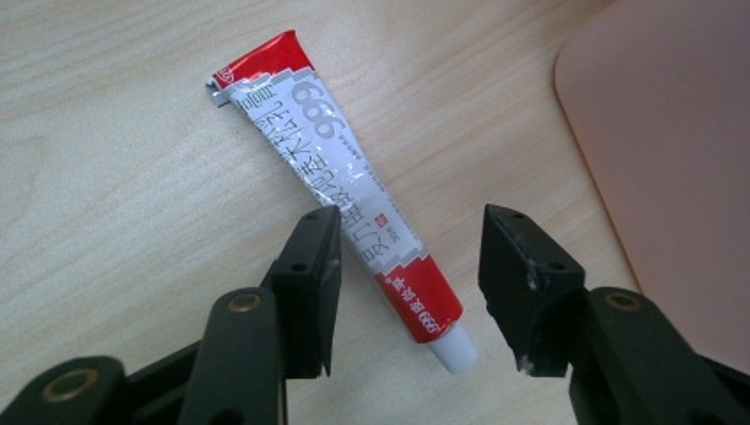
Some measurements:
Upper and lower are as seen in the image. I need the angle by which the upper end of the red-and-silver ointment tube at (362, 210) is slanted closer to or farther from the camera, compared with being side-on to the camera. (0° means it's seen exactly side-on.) Closer by 3 degrees
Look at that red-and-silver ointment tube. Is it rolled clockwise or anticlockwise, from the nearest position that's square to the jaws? Anticlockwise
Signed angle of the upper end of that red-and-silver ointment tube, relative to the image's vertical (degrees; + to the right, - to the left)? -34
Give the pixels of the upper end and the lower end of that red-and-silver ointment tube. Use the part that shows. (253, 48) and (469, 368)
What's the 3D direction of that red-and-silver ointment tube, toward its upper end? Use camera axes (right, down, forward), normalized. [-0.56, -0.83, -0.07]
